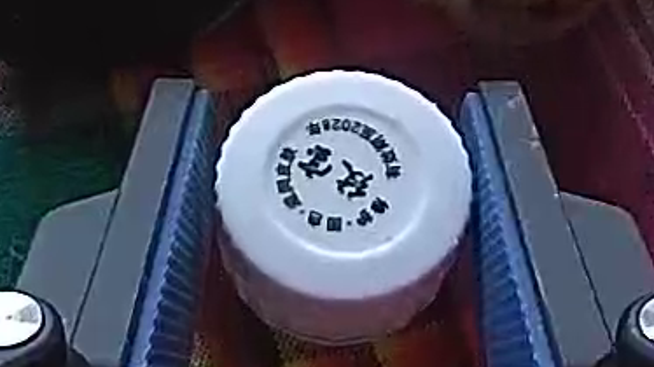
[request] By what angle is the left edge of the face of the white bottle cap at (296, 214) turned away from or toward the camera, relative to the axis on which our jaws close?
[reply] 0°
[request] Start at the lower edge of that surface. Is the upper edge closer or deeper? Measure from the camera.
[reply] deeper
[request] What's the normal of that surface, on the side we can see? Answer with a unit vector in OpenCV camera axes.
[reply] (0.01, -0.35, -0.94)
